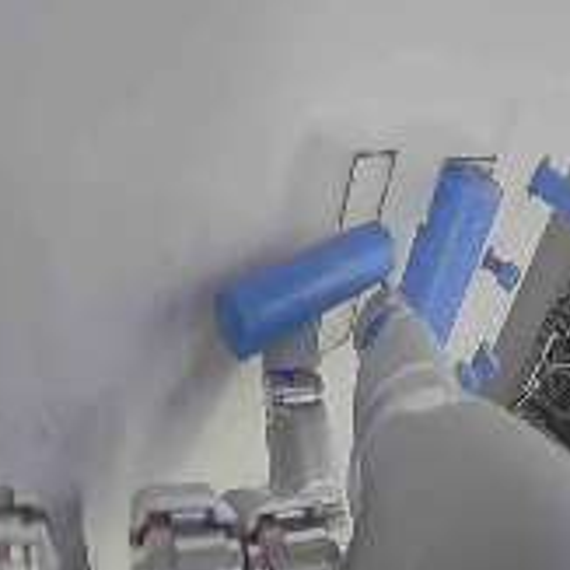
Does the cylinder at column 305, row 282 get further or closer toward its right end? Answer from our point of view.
Further.
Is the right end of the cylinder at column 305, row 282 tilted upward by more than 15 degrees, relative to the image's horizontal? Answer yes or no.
Yes.
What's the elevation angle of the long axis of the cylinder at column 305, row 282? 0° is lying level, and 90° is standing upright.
6 degrees.
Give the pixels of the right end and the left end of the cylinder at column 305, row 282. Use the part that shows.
column 392, row 242 and column 218, row 326
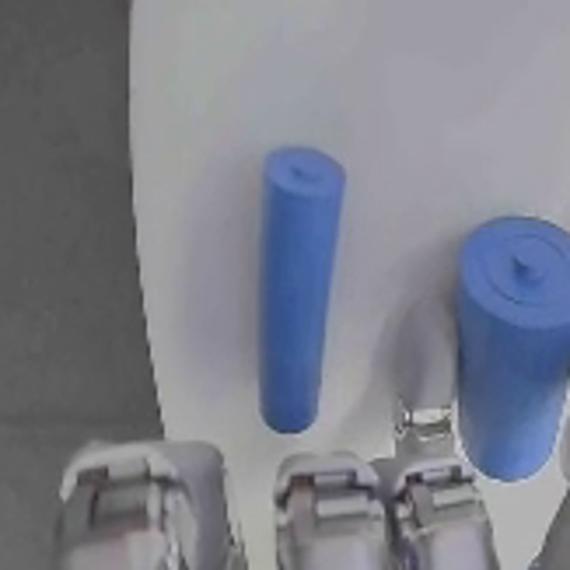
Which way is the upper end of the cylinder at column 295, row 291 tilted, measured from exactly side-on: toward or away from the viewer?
Toward.
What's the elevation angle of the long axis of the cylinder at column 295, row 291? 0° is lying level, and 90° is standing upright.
2 degrees.
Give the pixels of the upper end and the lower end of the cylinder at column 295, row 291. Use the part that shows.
column 310, row 150 and column 287, row 431
